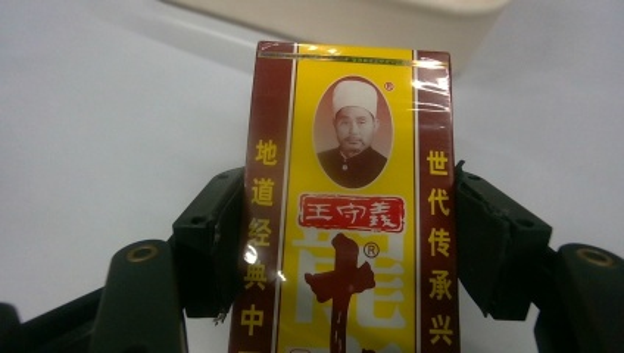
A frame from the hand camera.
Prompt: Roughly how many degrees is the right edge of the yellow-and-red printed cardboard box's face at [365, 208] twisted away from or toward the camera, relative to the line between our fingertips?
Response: toward the camera by 1°

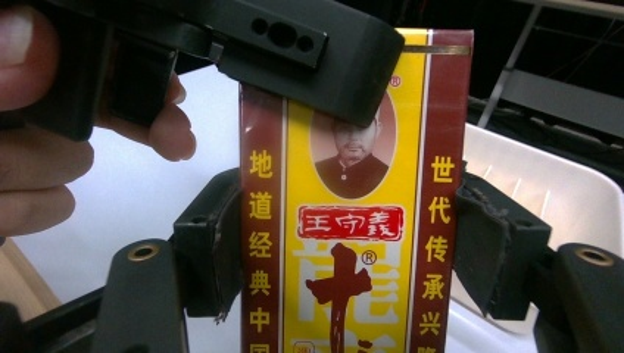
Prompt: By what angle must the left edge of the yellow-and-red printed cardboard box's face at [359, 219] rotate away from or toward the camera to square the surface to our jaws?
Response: 0°

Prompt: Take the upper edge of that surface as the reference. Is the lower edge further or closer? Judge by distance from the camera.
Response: further

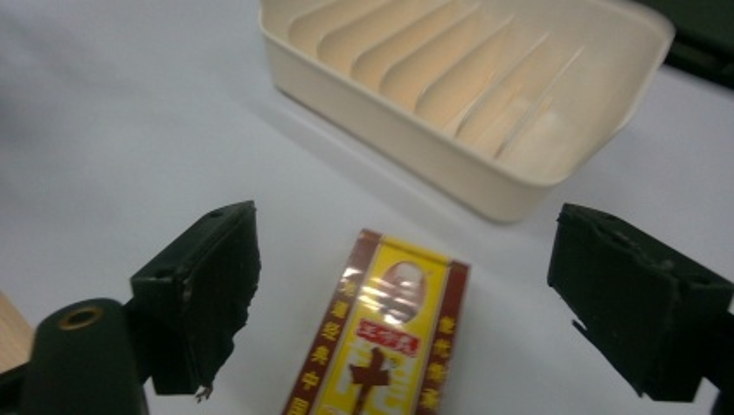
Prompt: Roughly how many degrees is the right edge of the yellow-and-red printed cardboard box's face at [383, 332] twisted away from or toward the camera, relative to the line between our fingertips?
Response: away from the camera by 5°

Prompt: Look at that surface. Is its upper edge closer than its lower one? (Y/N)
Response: N

